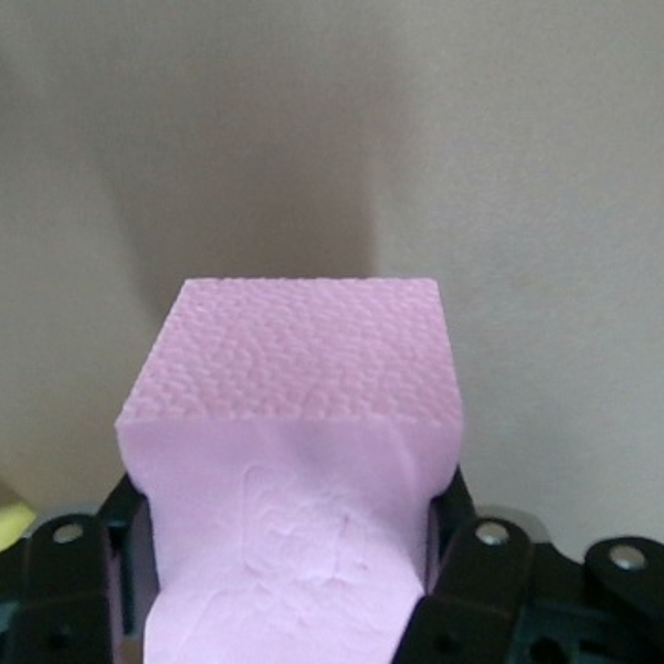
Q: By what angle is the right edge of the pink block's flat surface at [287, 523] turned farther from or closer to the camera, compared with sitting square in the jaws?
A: 1 degree farther
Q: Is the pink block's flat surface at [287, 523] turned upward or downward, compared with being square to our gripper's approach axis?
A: down
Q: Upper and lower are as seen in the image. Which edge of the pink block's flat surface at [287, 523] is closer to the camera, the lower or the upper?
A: upper
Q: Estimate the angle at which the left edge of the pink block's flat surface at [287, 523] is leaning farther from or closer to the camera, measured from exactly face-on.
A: 3 degrees farther
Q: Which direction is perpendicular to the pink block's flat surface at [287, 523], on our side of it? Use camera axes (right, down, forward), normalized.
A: (0.01, 0.53, -0.85)
